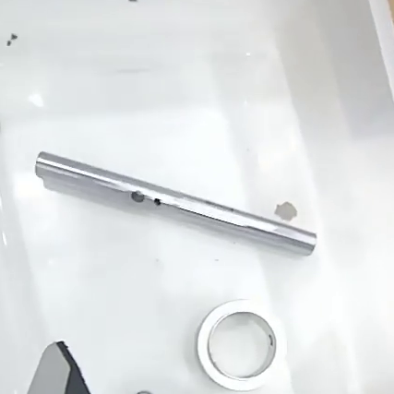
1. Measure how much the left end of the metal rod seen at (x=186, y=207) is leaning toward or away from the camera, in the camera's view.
2° away from the camera
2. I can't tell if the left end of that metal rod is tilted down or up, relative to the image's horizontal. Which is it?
up
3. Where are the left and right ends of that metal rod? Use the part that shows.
(x=35, y=164) and (x=316, y=244)
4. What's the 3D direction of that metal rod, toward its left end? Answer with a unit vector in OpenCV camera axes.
x=-0.96, y=-0.27, z=0.02
